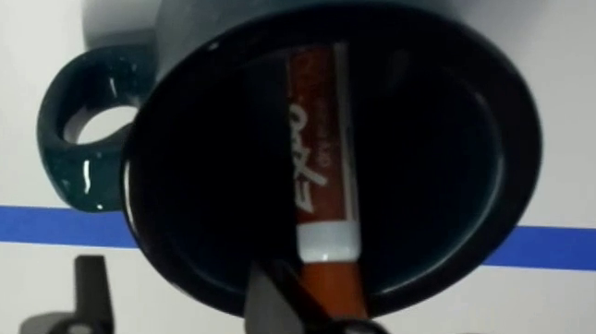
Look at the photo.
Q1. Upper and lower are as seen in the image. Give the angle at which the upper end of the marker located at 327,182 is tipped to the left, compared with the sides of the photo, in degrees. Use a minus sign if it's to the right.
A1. 3

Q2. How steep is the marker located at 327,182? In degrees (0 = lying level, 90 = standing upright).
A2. 37°

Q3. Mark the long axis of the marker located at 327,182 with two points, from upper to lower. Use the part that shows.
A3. 318,45 and 335,318

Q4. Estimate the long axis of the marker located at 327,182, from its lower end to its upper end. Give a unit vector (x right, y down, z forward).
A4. x=-0.07, y=-1.00, z=0.01

